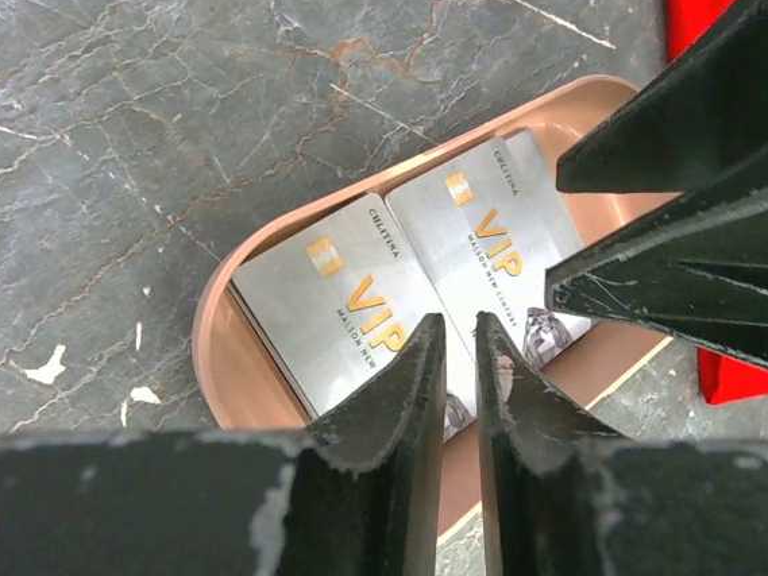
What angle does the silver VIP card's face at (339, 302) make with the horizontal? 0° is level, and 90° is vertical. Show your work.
Normal (right, down, forward): x=0.38, y=-0.05, z=-0.93
Up: x=0.38, y=-0.03, z=-0.93
Result: 1°.
